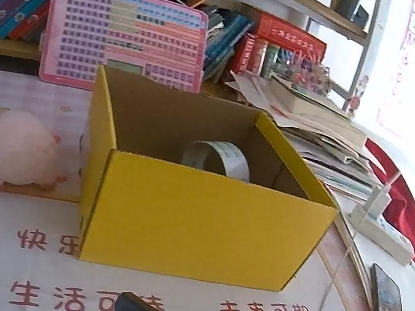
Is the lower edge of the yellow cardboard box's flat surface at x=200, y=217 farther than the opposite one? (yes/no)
Yes
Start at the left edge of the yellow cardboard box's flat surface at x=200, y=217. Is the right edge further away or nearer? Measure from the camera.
Further away
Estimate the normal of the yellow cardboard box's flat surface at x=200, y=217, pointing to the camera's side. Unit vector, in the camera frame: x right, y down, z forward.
x=0.26, y=0.52, z=-0.81
